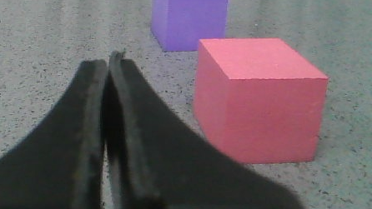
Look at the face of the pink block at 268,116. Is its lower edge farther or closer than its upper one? farther
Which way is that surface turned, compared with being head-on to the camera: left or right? right
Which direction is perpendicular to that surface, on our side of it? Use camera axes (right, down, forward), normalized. x=0.23, y=0.49, z=-0.84
